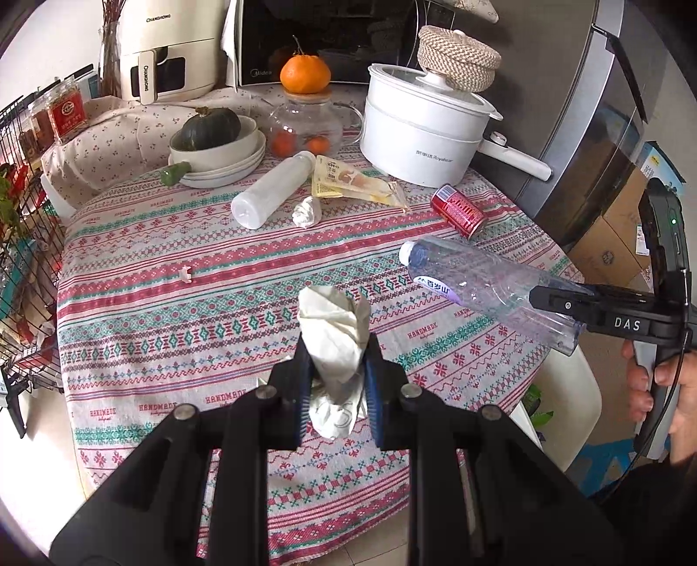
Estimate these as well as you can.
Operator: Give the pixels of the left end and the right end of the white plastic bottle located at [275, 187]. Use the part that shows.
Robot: [238, 222] and [313, 154]
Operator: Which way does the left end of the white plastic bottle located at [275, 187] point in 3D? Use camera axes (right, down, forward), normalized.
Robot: [-0.40, 0.73, -0.56]
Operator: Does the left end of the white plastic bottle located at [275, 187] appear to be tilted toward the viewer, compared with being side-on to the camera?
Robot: Yes.
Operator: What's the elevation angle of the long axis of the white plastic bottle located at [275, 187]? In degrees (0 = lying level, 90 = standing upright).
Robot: 3 degrees.
